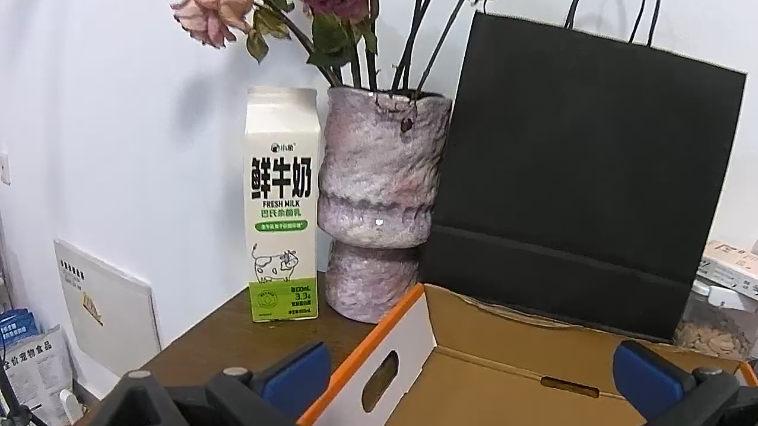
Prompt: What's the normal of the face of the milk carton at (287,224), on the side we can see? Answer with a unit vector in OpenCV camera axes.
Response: (0.27, 0.31, -0.91)

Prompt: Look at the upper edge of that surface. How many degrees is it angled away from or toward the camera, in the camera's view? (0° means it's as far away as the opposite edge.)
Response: Toward by 19°

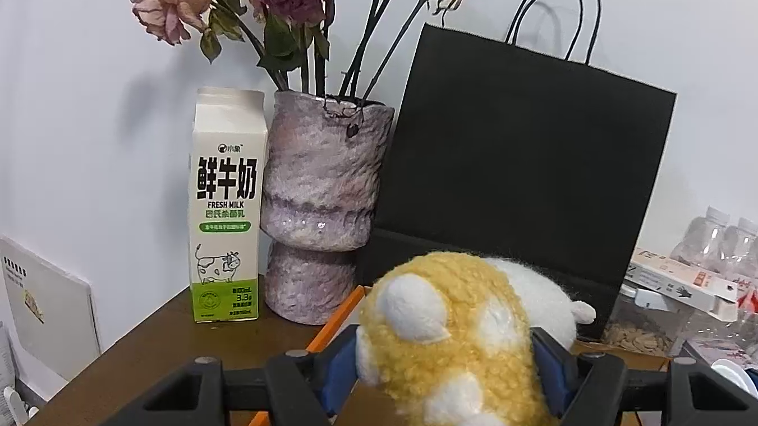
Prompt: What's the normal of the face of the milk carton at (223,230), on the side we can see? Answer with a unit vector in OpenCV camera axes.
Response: (0.43, 0.31, -0.85)

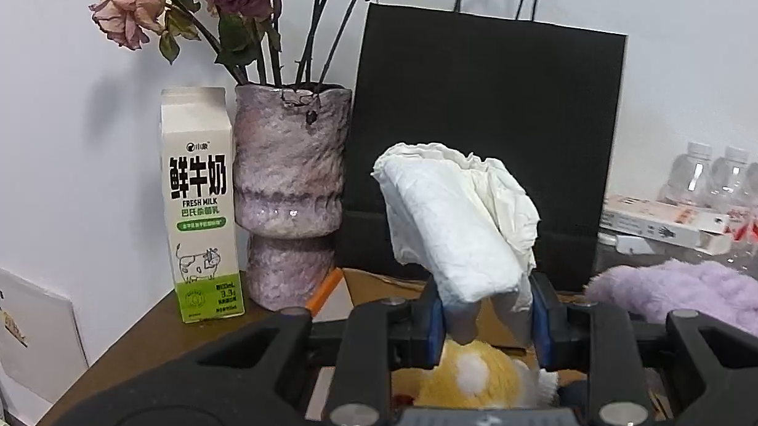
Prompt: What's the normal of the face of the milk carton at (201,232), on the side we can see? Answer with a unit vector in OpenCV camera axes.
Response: (0.48, 0.27, -0.83)

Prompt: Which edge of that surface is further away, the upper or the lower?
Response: Lower

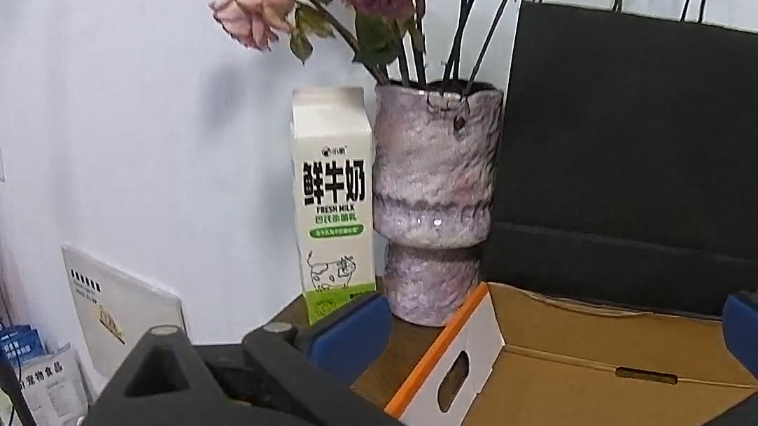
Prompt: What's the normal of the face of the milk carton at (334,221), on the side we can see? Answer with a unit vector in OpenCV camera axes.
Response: (0.21, 0.31, -0.93)

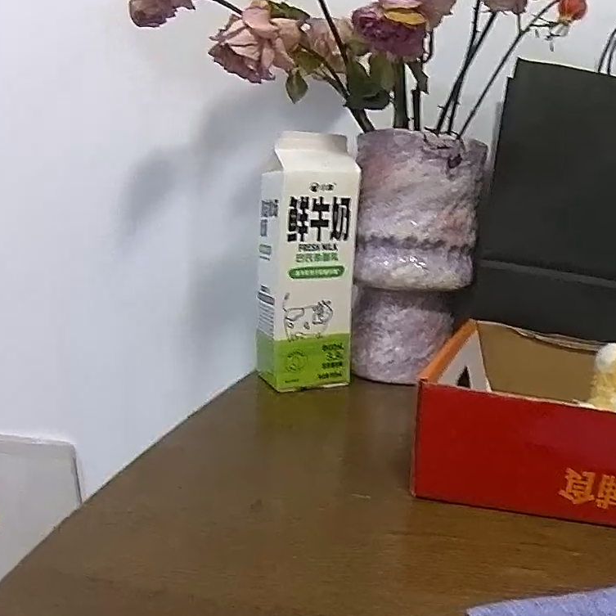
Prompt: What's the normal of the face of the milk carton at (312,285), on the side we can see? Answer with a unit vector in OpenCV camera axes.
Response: (0.33, 0.15, -0.93)

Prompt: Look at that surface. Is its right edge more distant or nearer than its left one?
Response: More distant

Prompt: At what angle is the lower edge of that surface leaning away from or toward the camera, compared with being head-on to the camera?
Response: Away by 7°

